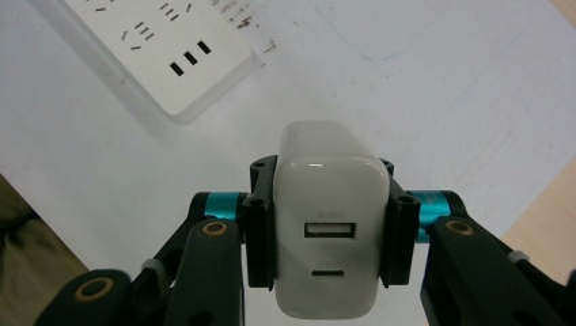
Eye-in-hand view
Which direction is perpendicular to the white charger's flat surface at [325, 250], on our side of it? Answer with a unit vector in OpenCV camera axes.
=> [0.00, 0.30, -0.95]
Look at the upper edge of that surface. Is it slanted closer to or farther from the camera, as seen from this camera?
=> Closer to the camera.
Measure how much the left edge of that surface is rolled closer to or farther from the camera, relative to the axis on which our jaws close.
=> 0°.
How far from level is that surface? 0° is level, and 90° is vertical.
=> 24°.
